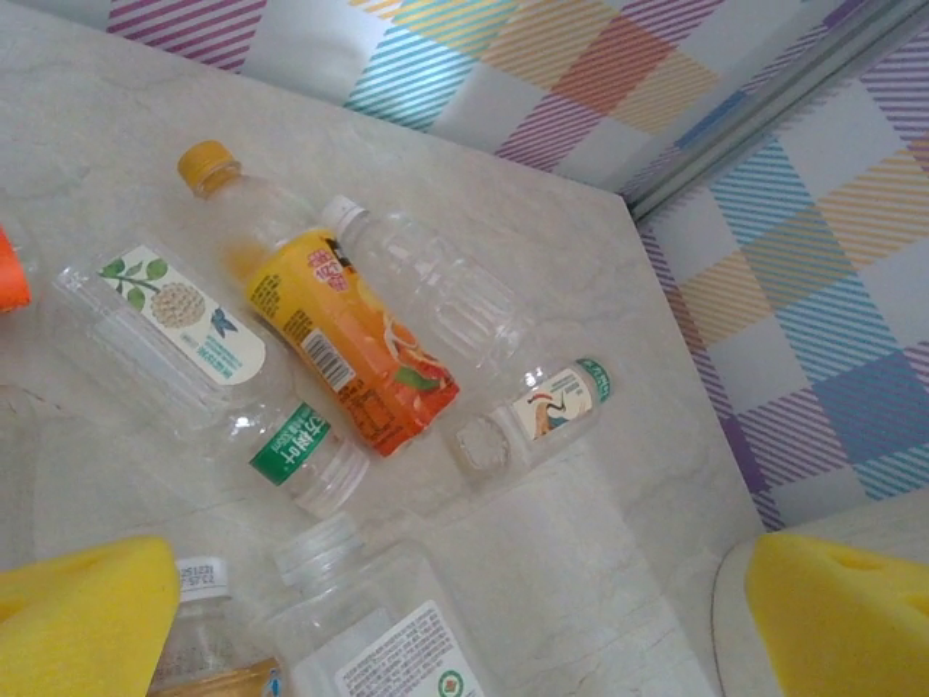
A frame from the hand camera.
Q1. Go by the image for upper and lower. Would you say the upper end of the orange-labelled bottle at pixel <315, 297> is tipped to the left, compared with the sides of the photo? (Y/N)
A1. Y

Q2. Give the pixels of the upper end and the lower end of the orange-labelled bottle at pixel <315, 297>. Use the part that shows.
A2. <191, 148> and <425, 428>

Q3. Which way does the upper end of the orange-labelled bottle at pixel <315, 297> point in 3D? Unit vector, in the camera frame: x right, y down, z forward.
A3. x=-0.65, y=-0.76, z=0.02

